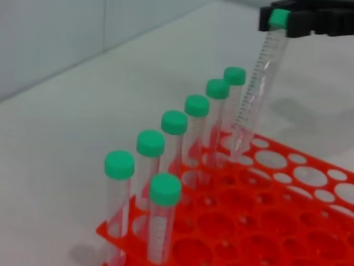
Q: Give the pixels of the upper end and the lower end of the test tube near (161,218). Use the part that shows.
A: (166,174) and (156,264)
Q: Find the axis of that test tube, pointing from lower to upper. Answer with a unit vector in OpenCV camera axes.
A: (0.11, -0.79, -0.60)
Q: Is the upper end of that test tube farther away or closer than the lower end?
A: closer
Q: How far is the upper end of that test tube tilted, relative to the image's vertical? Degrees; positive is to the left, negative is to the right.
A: -7
